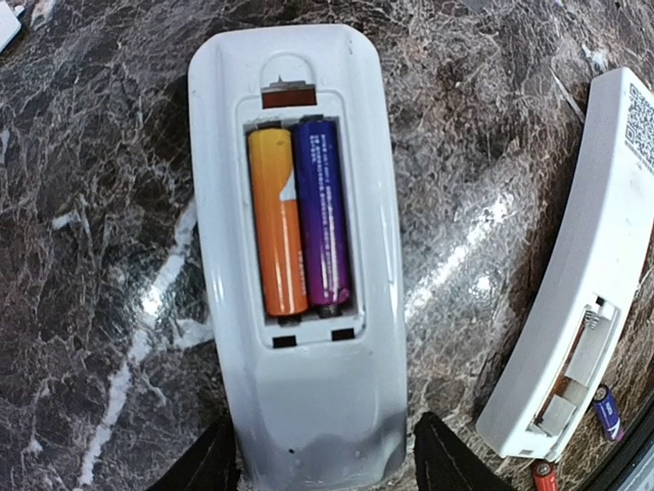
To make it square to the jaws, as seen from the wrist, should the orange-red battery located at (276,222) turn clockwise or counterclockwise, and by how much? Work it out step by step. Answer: Ends: upper (267,128); lower (287,315)
Axis, lower to upper (right, down, forward): [-0.10, -0.99, -0.08]
Fingers: [-0.02, -0.40, 0.92]
Result: turn it clockwise by 5°
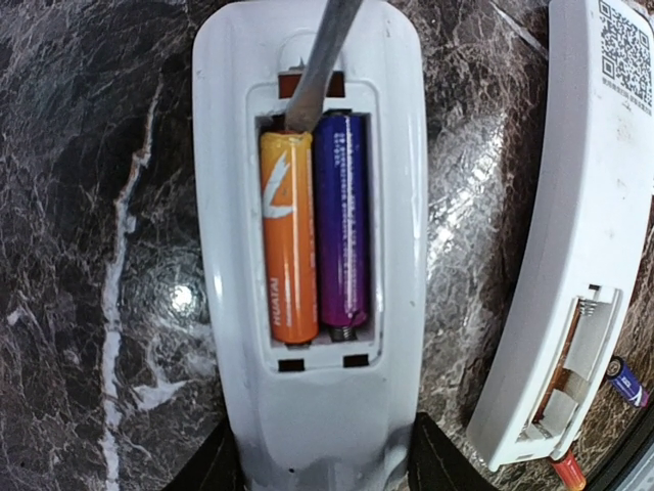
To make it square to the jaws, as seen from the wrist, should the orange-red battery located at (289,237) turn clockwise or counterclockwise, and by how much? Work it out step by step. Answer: Ends: upper (286,131); lower (294,343)
Axis, lower to upper (right, down, forward): [-0.02, -0.99, -0.17]
Fingers: [-0.02, -0.40, 0.92]
Result: 0°
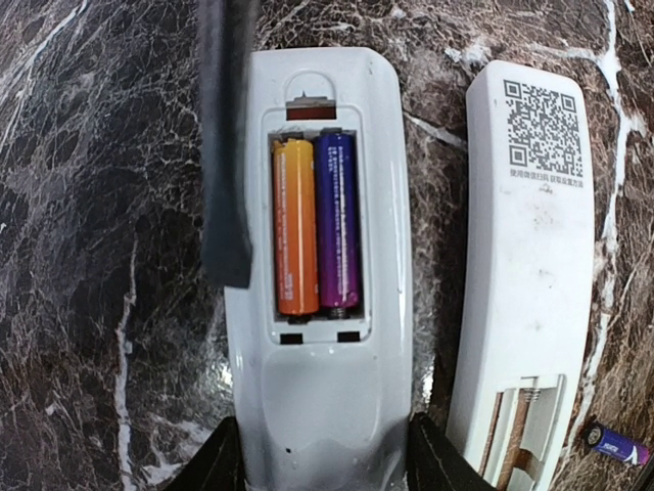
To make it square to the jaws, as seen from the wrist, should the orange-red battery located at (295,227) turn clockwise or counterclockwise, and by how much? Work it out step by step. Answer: Ends: upper (293,139); lower (298,315)
Axis, lower to upper (right, down, forward): [-0.04, -1.00, 0.05]
Fingers: [-0.02, -0.40, 0.92]
Result: turn it clockwise by 1°
